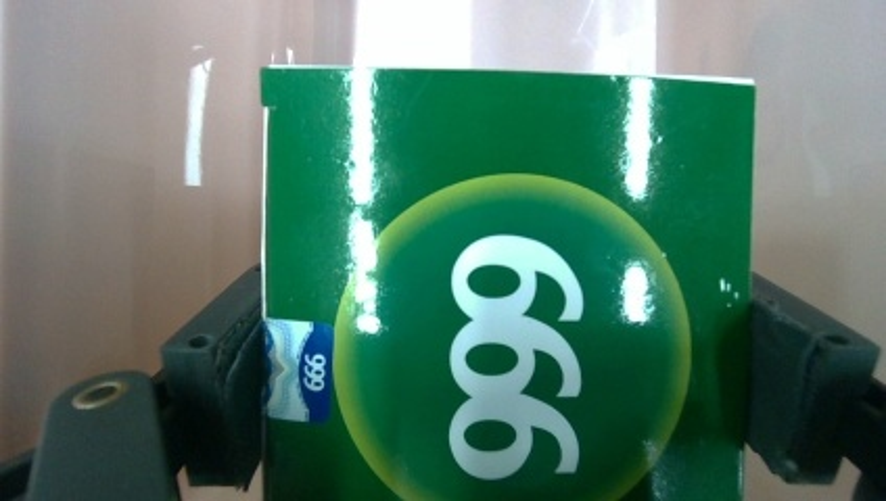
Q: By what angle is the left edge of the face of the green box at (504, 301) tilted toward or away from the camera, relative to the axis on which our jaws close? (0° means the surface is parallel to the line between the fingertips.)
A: 1° away from the camera
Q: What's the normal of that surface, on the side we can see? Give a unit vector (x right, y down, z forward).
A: (-0.01, 0.03, -1.00)
